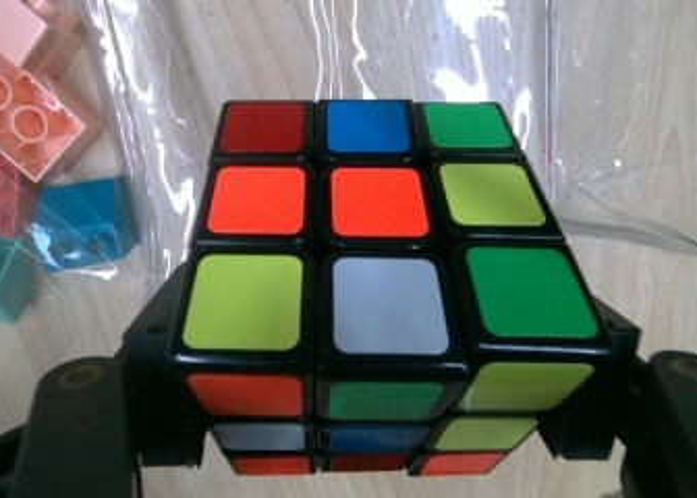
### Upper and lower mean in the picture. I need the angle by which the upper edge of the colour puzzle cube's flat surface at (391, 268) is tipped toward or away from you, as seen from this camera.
34 degrees away from me.

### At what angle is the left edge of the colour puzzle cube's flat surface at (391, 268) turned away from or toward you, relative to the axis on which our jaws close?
1 degree away from me.

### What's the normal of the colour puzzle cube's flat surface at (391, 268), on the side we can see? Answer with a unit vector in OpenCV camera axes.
x=0.04, y=-0.59, z=-0.80

